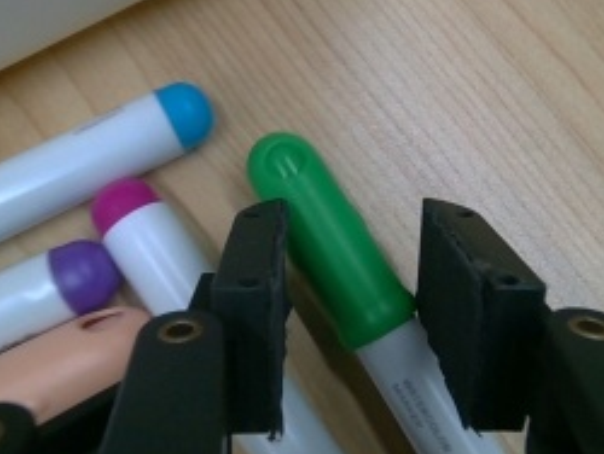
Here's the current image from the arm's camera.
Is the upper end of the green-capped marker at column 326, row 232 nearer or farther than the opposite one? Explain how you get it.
Ends: upper column 268, row 134; lower column 386, row 333
Axis, lower to upper (right, down, forward): [-0.50, -0.85, 0.17]
Result: Farther

